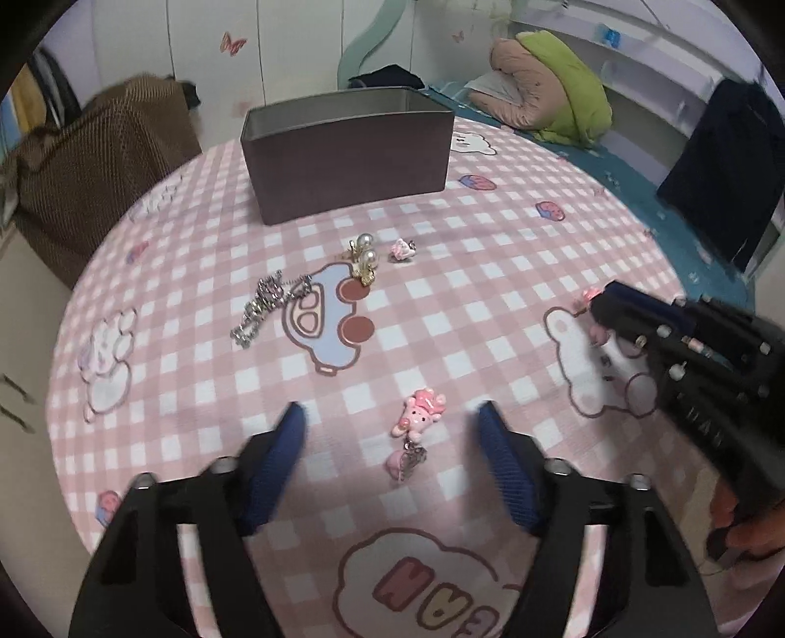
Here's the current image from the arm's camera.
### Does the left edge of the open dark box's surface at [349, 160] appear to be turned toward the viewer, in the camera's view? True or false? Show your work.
Normal (right, down, forward): [0.35, 0.78, -0.52]
Result: true

